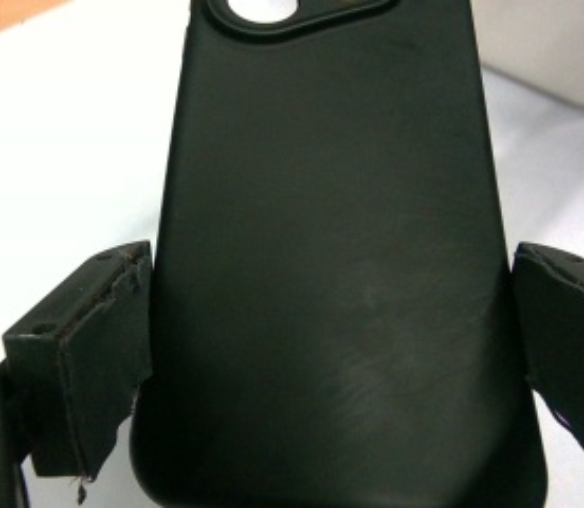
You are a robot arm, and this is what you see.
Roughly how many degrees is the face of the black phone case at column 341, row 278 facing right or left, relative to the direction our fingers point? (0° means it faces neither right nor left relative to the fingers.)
Left by 5 degrees
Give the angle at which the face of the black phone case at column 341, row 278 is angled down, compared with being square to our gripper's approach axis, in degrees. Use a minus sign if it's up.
-37
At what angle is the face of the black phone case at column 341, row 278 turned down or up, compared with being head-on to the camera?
Up by 16 degrees
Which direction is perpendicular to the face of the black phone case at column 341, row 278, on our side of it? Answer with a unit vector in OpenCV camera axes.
(-0.06, -0.33, -0.94)
